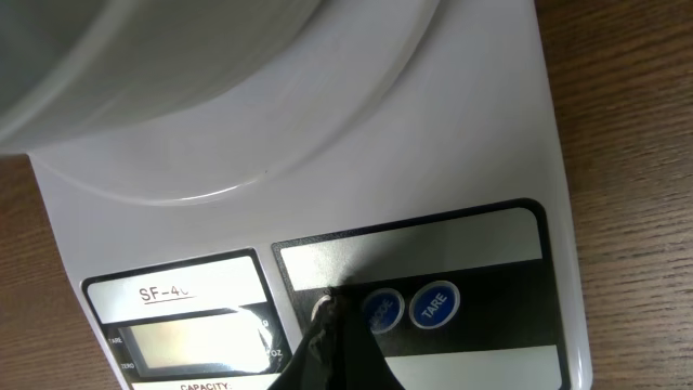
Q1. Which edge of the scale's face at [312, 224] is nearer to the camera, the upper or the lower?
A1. the upper edge

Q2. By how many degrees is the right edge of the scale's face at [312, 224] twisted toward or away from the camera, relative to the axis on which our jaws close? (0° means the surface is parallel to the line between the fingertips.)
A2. toward the camera by 13°

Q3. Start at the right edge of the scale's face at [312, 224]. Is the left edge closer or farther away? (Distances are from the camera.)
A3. farther away

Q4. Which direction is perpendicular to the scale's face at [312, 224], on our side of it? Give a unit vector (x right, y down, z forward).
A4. x=-0.22, y=0.26, z=-0.94

